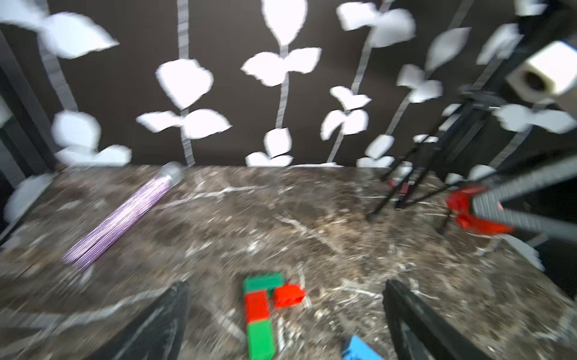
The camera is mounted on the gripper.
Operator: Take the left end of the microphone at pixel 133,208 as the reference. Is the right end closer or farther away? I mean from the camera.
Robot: Farther away
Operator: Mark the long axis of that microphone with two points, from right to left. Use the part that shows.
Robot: 180,164 and 72,266
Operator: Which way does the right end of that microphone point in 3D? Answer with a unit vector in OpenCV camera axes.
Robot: [0.25, -0.63, 0.73]
